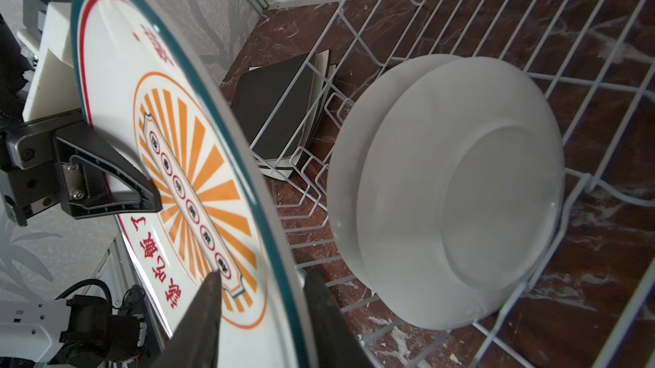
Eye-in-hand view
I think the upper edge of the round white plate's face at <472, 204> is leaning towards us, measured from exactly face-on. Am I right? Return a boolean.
true
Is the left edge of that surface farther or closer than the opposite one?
closer
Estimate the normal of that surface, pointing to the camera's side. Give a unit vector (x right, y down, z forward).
x=0.49, y=0.27, z=-0.83
